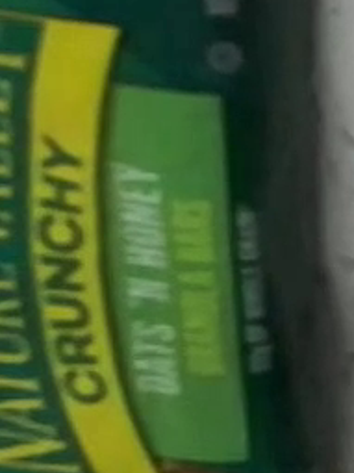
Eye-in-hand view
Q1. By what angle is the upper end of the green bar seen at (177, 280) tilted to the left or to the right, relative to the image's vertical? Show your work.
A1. Ends: upper (159, 87); lower (194, 466)
Result: left by 5°

